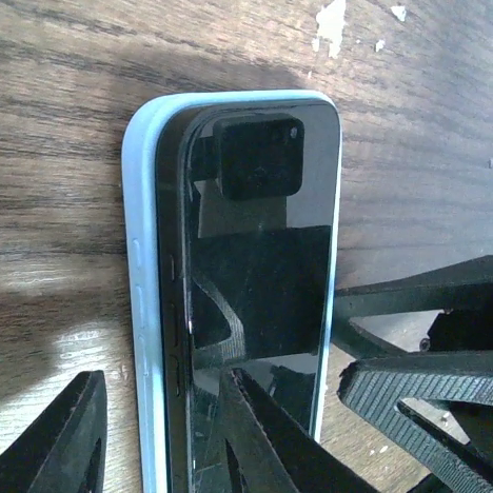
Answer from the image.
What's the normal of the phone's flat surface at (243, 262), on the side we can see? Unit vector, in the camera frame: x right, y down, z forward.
[0.74, 0.20, -0.65]
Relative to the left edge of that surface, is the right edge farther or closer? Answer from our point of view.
Farther
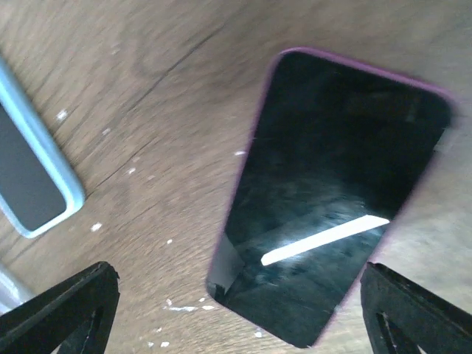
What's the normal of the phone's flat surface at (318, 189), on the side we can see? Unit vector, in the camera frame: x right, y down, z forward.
[-0.36, 0.33, -0.87]
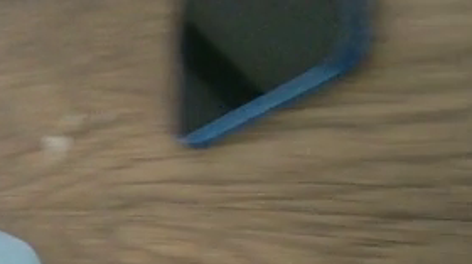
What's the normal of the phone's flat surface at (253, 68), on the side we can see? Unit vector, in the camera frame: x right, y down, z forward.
[-0.57, -0.47, -0.67]
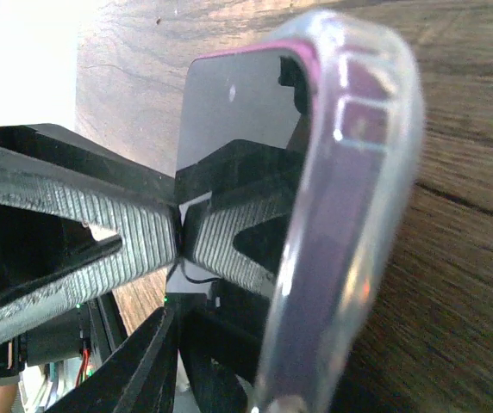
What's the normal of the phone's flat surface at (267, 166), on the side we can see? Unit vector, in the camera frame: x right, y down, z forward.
[-0.74, -0.11, -0.67]
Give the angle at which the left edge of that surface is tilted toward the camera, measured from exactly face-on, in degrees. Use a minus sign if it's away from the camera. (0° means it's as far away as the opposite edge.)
-45
